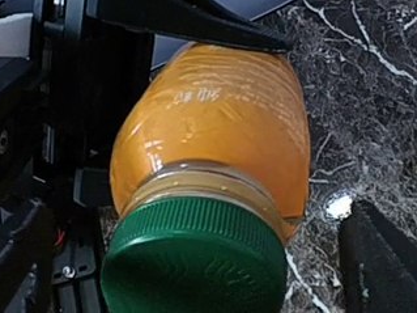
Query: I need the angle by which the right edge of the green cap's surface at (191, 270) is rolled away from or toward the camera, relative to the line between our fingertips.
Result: toward by 5 degrees
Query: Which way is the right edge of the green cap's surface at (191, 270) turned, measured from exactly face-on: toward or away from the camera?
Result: toward
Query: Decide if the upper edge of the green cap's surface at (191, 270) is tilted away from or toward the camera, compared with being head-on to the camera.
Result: toward
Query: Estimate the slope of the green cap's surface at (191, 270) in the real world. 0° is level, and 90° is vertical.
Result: 60 degrees
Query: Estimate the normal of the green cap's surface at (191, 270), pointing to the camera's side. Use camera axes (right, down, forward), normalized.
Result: x=-0.07, y=0.52, z=-0.85
